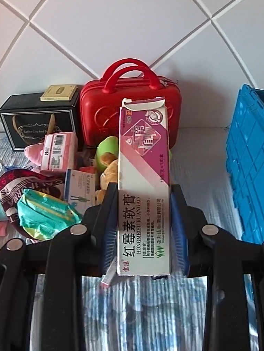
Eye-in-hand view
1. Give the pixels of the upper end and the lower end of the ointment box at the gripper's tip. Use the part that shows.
(143, 98) and (145, 276)
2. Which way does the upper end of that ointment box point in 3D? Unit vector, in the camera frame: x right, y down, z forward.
x=0.00, y=-0.99, z=0.11
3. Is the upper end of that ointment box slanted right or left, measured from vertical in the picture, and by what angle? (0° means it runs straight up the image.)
1 deg left
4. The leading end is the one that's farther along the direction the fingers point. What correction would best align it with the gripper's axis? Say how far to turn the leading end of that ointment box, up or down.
Turn it 58 deg down
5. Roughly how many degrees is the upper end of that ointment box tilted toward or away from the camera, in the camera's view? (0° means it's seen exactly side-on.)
3 deg away
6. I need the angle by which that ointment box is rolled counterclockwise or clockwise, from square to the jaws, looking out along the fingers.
1 deg counterclockwise
